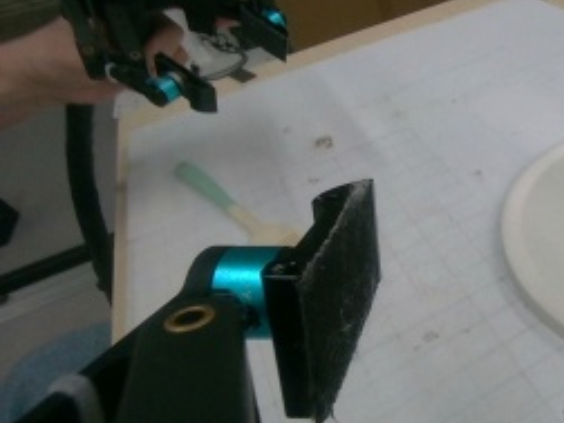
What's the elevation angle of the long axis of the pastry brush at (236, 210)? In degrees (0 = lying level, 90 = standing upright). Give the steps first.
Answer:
Ends: right (289, 251); left (178, 166)
Axis, left to right (right, down, forward): (0.50, 0.37, -0.78)
Up: (-0.36, -0.72, -0.59)
Result: 0 degrees.
